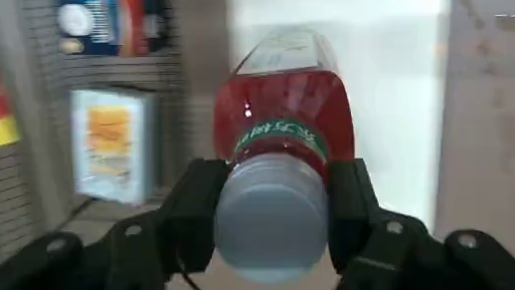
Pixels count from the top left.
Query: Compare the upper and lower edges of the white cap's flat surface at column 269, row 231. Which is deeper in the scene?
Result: The lower edge
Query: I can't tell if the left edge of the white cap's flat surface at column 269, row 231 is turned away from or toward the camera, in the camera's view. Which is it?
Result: Away from the camera
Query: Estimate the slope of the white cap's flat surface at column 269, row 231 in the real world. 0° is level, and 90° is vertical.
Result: 6 degrees
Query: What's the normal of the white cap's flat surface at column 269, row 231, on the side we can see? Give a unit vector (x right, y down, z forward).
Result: (-0.16, 0.46, -0.88)
